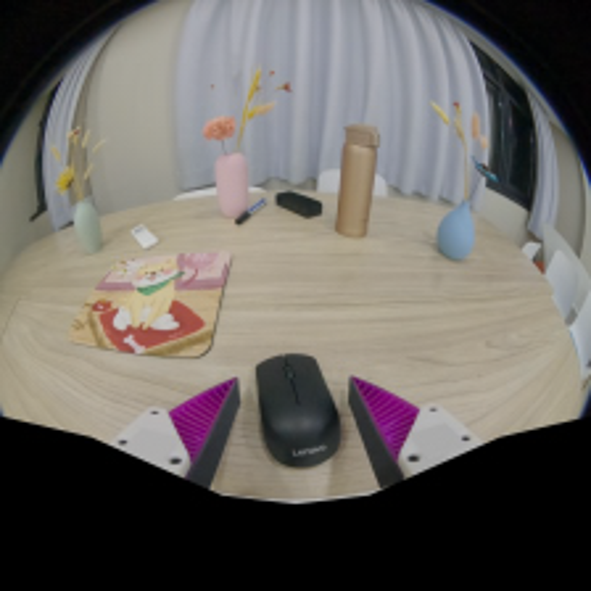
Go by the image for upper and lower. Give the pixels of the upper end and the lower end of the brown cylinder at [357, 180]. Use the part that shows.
[362, 126] and [349, 236]
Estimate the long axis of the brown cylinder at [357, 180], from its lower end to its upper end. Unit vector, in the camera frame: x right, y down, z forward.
[0.03, -0.76, -0.65]
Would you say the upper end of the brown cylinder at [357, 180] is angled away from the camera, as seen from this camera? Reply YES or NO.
NO
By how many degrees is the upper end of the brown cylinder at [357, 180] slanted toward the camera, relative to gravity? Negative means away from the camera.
-1
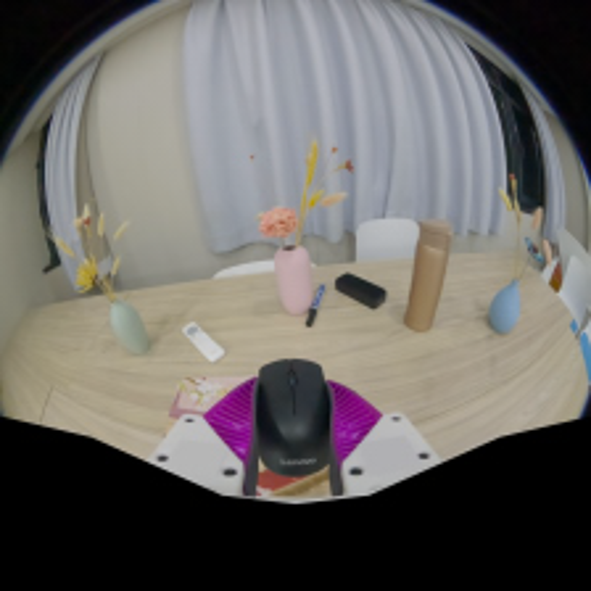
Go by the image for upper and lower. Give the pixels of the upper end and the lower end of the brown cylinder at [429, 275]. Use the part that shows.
[435, 219] and [416, 330]
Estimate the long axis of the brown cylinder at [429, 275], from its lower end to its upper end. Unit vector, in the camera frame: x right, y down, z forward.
[-0.12, -0.84, -0.54]
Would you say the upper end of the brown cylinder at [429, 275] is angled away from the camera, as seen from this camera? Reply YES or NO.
NO
